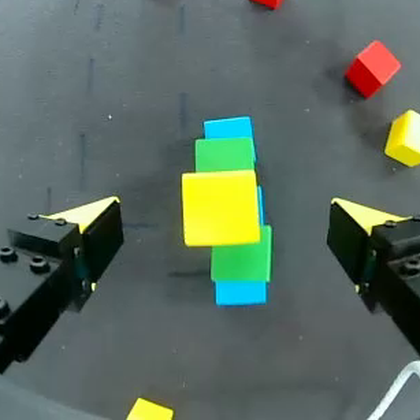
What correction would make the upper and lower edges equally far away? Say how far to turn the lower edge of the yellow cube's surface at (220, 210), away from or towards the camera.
Turn it 3 deg towards the camera.
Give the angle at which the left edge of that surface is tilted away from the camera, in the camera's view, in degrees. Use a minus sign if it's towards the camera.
1
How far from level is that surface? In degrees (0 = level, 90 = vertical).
3 deg.
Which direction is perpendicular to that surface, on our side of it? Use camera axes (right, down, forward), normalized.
[-0.06, 0.04, -1.00]
